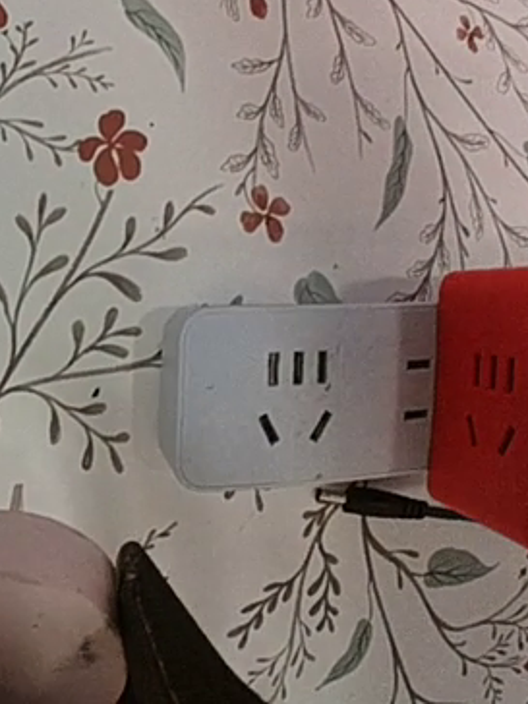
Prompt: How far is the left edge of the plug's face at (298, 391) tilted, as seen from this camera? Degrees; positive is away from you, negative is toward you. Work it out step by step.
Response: Normal (right, down, forward): x=0.34, y=0.10, z=-0.94
Result: -23

